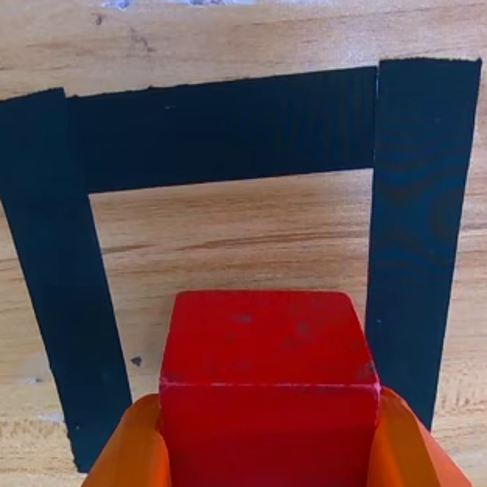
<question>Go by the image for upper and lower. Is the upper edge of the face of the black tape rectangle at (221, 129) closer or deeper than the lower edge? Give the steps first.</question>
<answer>Normal (right, down, forward): x=0.00, y=0.37, z=-0.93
Result: Closer</answer>
